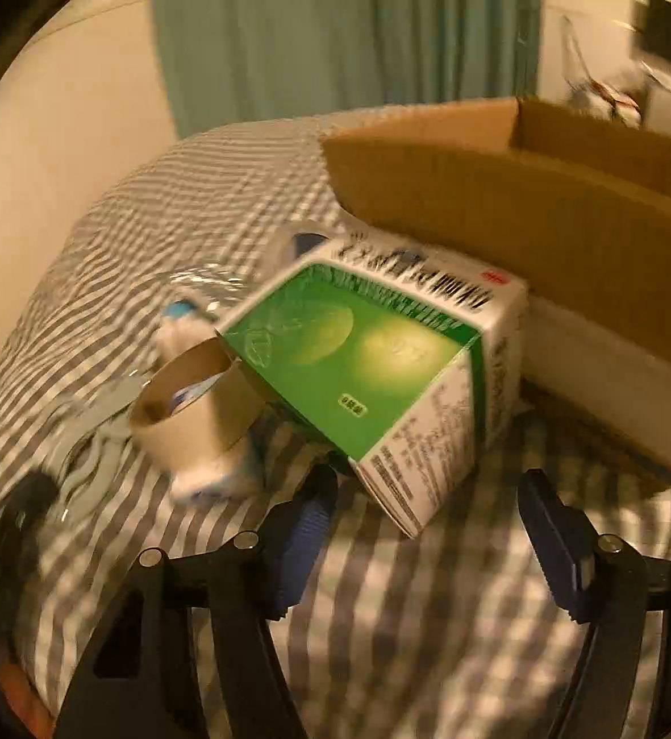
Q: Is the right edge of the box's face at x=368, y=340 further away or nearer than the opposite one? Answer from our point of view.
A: nearer
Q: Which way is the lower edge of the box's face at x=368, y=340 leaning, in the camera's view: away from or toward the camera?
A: toward
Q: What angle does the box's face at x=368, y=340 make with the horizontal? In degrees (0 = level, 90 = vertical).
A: 4 degrees
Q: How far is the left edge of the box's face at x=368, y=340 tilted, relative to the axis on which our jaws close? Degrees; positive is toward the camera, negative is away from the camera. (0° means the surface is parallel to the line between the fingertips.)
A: -5
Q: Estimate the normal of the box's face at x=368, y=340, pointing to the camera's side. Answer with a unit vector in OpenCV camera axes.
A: (-0.29, -0.60, -0.74)
